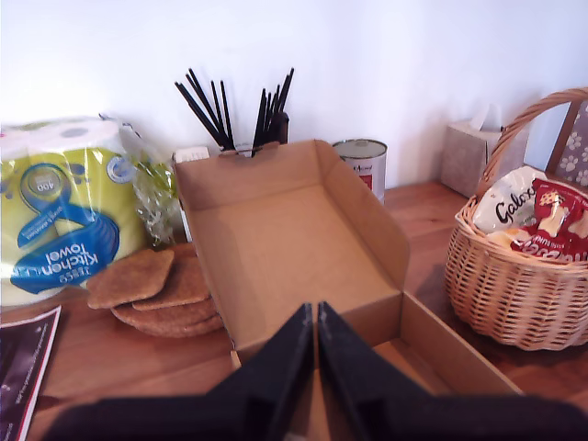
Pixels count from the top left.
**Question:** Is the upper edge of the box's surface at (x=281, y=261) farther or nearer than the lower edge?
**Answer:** farther

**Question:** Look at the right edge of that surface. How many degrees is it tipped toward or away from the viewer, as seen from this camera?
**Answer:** away from the viewer by 4°

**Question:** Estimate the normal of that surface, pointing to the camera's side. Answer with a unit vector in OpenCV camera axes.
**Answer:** [0.07, -0.72, -0.69]

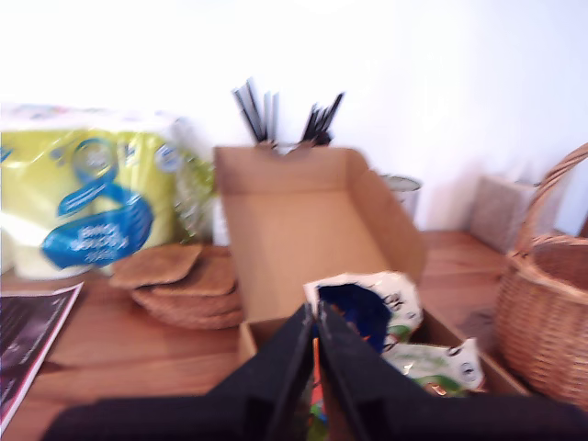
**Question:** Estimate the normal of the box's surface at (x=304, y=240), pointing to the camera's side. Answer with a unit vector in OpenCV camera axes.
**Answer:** [0.18, -0.77, -0.61]

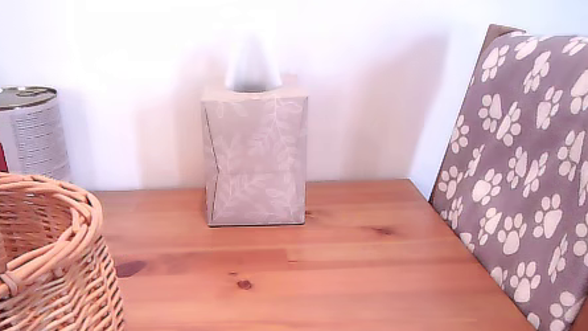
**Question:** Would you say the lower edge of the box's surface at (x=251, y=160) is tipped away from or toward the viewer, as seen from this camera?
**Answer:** away from the viewer

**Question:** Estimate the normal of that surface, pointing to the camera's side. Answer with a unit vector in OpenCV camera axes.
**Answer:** [0.06, 0.32, -0.95]

